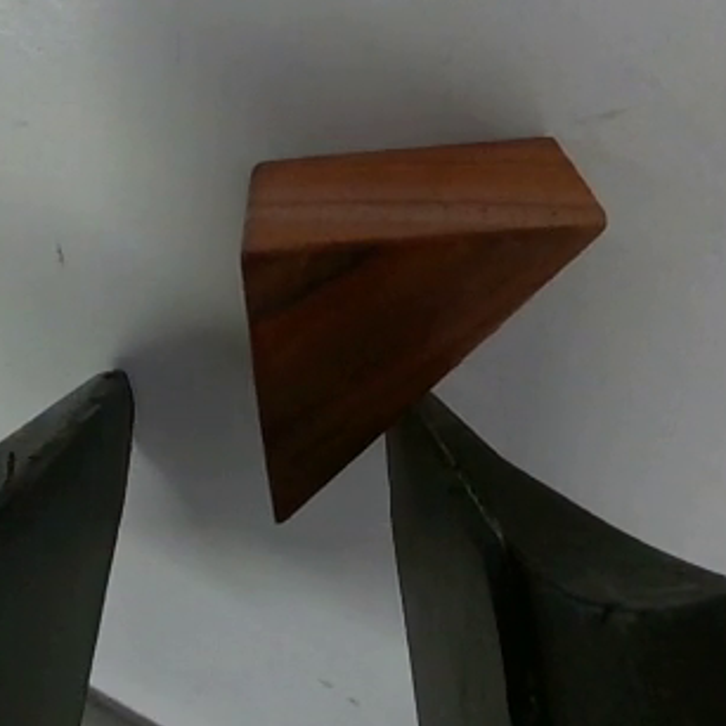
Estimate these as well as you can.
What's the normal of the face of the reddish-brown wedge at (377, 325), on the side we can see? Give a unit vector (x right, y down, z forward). x=0.04, y=0.63, z=-0.77
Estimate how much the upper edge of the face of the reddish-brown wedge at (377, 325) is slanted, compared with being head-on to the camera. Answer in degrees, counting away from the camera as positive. -37
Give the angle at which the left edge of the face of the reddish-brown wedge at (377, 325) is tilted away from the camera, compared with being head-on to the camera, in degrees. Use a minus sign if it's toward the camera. -4
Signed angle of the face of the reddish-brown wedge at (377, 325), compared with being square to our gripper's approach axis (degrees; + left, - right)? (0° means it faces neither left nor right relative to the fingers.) 1
